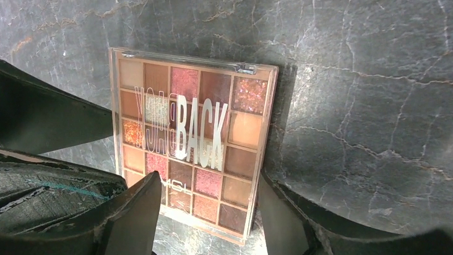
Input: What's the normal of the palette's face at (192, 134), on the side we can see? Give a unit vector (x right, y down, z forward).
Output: [-0.39, 0.24, -0.89]
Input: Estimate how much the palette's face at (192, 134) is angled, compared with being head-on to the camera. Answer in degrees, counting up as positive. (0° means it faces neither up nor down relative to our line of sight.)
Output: -18
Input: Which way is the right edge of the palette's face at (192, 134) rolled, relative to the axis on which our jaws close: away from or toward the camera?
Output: toward
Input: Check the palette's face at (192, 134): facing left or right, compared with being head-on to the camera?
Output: left
